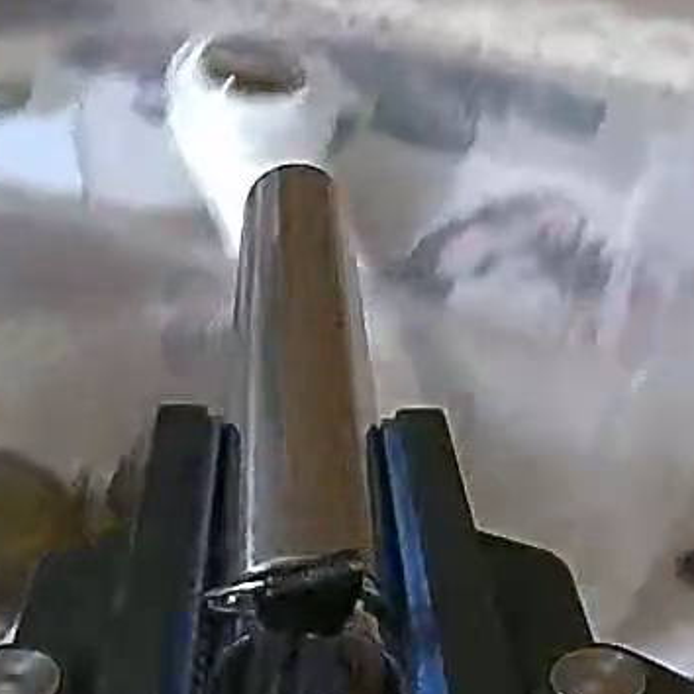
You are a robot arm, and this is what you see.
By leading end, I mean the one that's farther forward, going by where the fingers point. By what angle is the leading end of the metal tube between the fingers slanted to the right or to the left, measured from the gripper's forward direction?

0 degrees

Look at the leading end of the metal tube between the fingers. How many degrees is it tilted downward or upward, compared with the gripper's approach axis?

up by 13 degrees

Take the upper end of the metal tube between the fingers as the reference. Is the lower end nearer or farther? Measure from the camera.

nearer

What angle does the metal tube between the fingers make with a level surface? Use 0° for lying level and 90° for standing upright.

9 degrees

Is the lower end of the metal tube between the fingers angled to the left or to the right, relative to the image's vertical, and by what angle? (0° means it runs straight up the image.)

right by 1 degree

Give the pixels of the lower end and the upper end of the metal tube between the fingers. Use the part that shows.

(303, 577) and (296, 163)

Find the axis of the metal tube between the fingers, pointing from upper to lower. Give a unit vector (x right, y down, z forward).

x=0.04, y=0.59, z=-0.80

